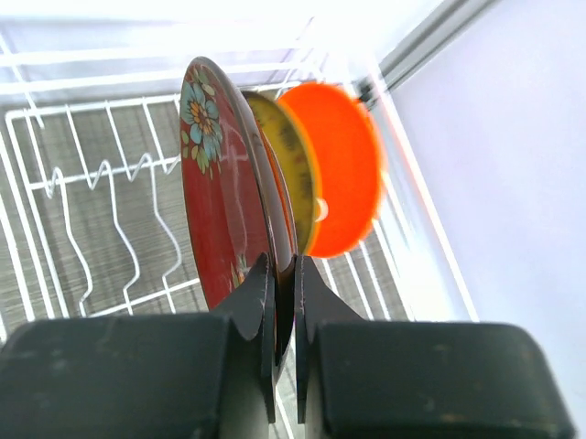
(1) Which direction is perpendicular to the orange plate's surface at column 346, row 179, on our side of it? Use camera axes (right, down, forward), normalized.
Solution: x=-0.71, y=0.08, z=-0.70
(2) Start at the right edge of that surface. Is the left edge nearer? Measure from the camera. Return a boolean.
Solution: False
